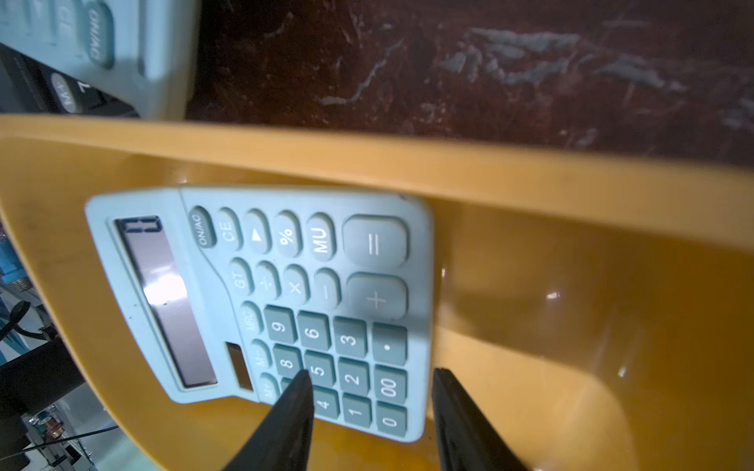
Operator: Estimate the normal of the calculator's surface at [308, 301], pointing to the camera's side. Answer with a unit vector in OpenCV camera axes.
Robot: (-0.24, 0.39, -0.89)
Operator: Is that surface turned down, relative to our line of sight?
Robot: Yes.
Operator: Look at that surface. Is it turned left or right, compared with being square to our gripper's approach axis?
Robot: Left.
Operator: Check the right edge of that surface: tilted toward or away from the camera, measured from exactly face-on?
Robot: Toward.
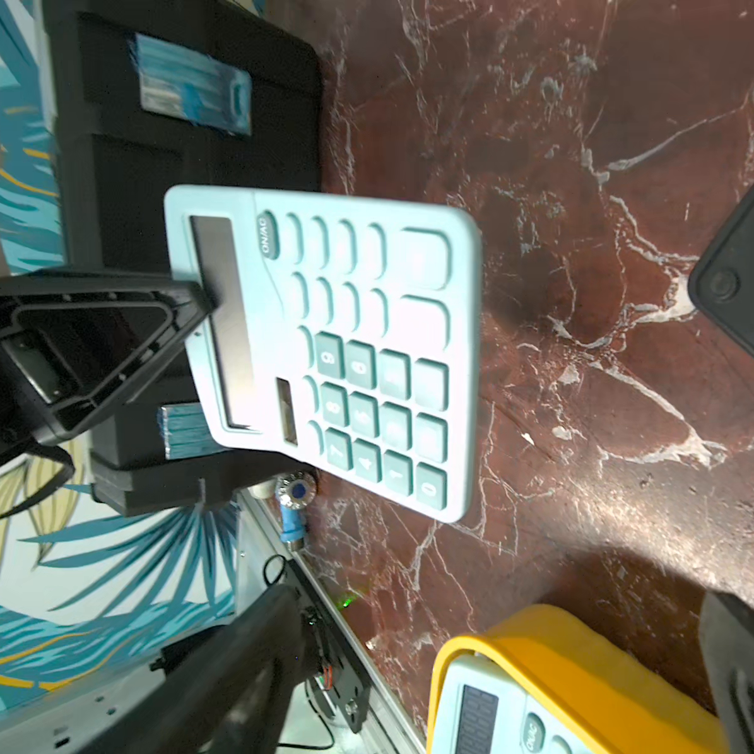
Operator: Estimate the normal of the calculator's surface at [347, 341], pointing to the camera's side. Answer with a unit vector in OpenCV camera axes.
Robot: (-0.64, 0.31, -0.71)
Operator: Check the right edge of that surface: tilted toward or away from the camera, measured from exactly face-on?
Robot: Toward.
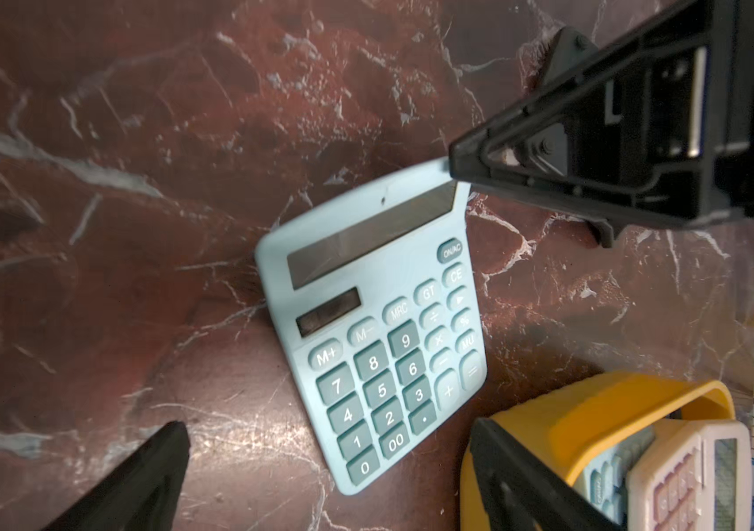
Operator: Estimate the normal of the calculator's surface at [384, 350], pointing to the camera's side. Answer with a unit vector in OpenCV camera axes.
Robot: (0.57, 0.14, -0.81)
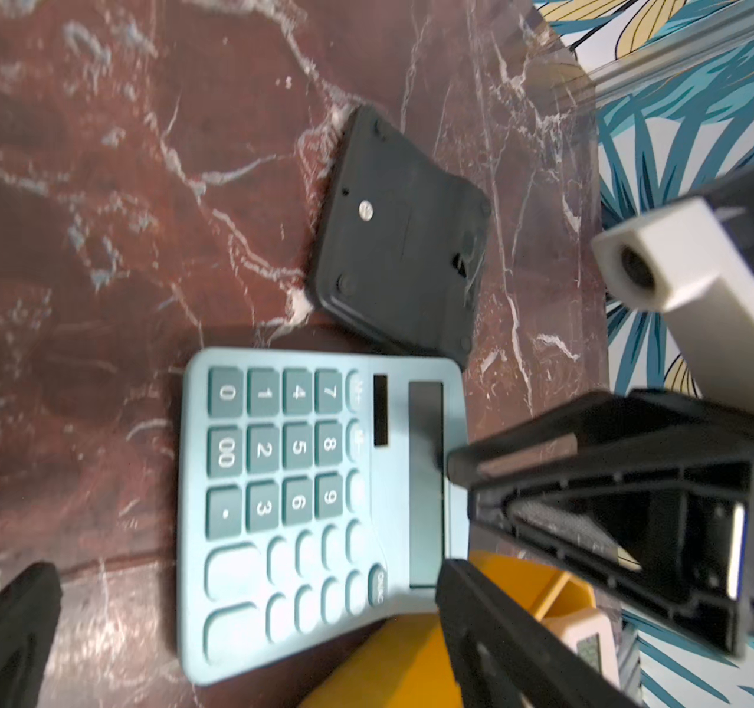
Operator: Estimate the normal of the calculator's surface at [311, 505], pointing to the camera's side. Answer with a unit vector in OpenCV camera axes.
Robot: (0.72, -0.05, -0.70)
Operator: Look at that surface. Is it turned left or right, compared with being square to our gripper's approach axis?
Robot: Right.
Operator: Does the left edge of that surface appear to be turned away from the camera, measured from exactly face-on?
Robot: No.
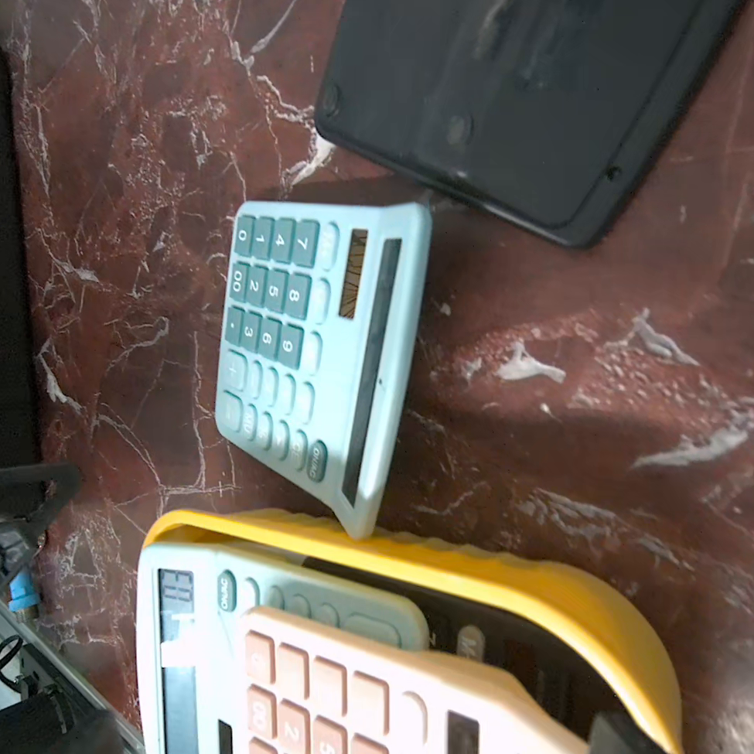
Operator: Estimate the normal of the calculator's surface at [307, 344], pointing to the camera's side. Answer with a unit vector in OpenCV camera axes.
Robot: (-0.69, -0.02, -0.73)
